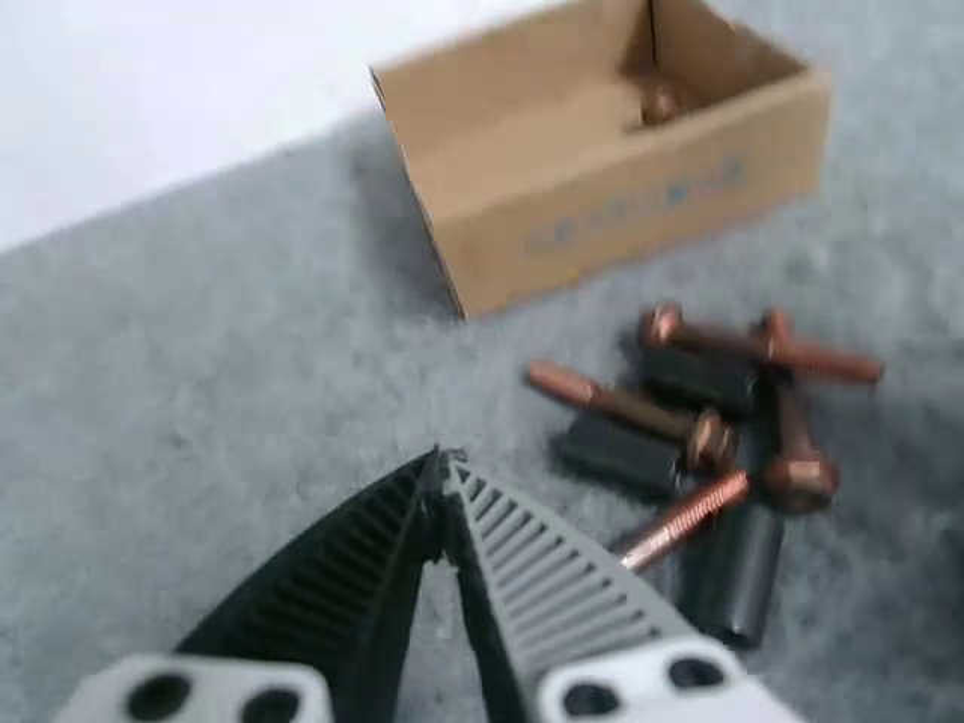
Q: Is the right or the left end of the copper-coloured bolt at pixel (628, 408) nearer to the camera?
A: the right end
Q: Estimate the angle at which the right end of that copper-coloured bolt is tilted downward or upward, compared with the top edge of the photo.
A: 21° downward
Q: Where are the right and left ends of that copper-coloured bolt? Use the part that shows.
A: (736, 451) and (528, 369)
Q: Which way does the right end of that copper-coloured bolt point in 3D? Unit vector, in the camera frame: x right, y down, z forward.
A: [0.69, 0.28, -0.67]
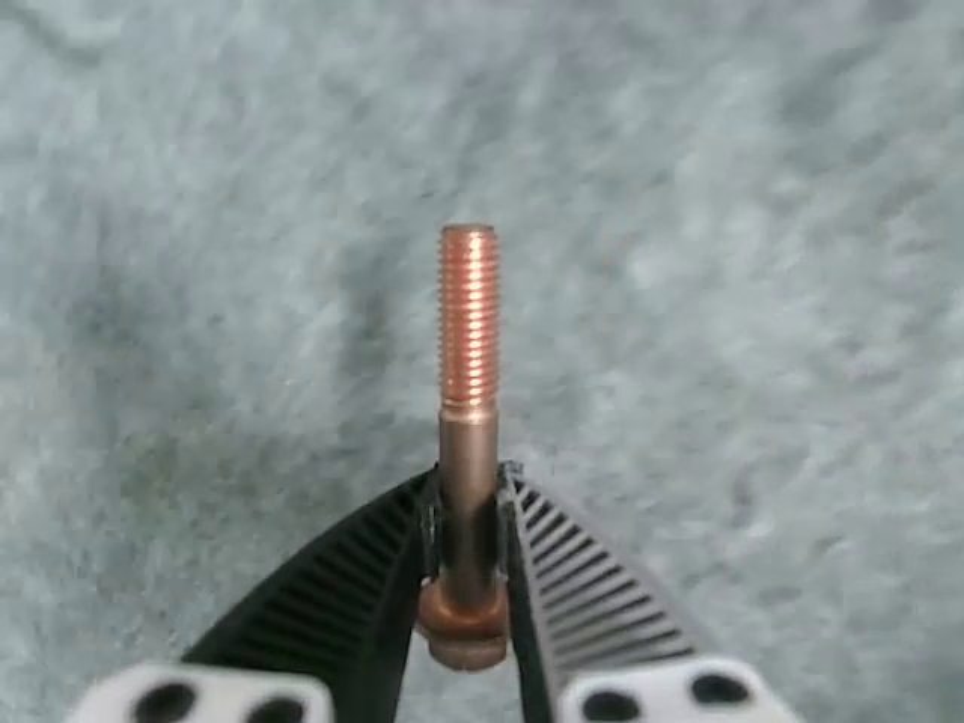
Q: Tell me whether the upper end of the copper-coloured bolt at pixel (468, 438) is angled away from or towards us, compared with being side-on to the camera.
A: towards us
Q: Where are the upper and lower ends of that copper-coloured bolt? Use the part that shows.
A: (472, 225) and (465, 668)
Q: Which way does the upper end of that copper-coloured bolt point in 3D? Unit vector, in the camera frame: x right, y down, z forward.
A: [0.02, -0.97, -0.25]
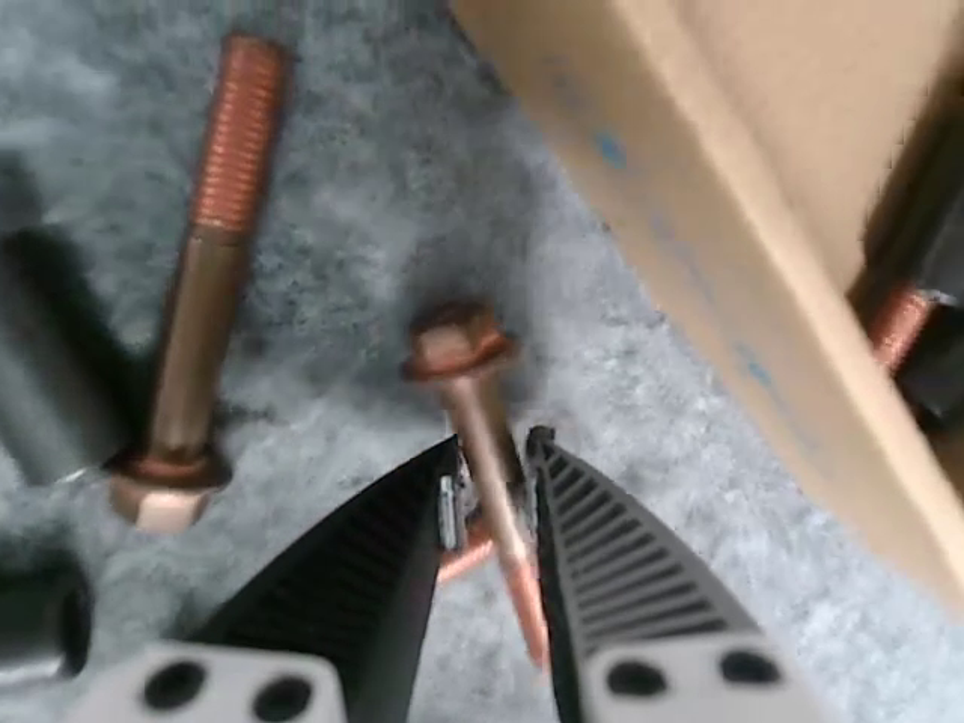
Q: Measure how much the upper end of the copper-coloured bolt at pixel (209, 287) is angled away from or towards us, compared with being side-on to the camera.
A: 15° towards us
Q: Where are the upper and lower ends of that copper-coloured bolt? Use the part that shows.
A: (259, 39) and (159, 530)
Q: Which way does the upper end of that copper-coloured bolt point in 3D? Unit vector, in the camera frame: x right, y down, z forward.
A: [0.29, -0.93, -0.23]
